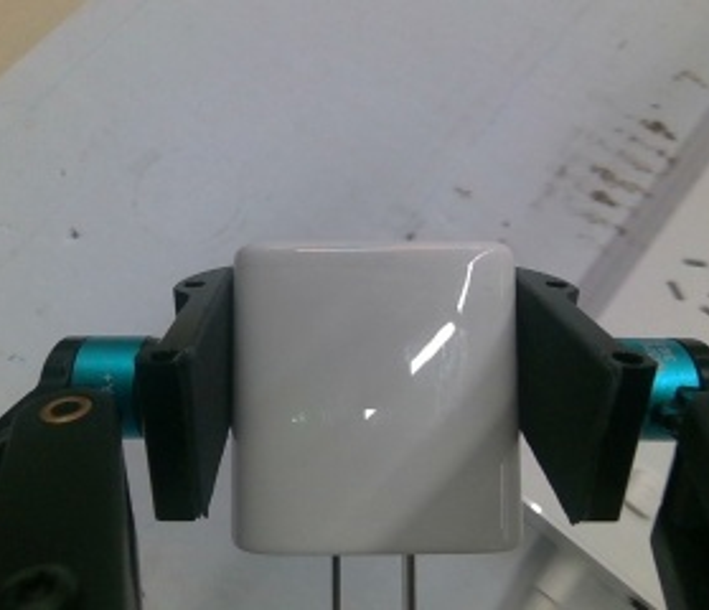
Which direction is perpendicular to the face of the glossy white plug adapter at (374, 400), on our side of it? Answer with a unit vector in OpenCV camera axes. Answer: (0.02, -0.13, -0.99)
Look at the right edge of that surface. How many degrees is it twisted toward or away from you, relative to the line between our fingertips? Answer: Toward me by 2 deg.
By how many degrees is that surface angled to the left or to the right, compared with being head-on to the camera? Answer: To the right by 3 deg.
